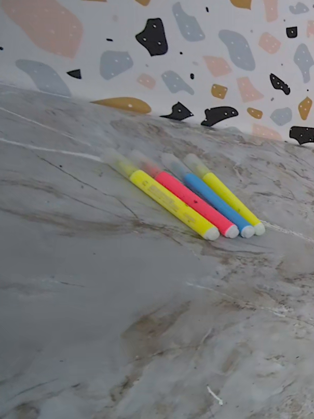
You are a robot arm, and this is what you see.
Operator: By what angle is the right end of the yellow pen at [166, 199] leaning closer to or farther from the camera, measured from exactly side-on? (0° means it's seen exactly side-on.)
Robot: 38 degrees closer
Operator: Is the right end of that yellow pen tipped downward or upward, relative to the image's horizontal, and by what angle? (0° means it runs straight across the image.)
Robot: 38 degrees down
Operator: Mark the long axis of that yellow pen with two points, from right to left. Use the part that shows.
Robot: [217, 238] and [105, 152]
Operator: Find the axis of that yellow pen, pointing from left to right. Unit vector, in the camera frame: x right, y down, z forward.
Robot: (0.58, 0.55, -0.60)
